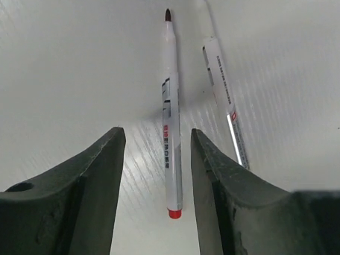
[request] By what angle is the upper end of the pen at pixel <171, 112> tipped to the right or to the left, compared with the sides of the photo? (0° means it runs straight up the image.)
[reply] left by 2 degrees
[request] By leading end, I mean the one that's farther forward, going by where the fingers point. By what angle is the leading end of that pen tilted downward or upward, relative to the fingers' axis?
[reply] up by 56 degrees
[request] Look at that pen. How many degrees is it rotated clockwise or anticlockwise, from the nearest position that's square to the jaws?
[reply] anticlockwise by 1 degree
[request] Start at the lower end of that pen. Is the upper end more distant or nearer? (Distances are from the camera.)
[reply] nearer
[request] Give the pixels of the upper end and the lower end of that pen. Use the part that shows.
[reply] <168, 9> and <173, 218>
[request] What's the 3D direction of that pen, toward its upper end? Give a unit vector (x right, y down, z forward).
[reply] [-0.03, -0.93, -0.36]
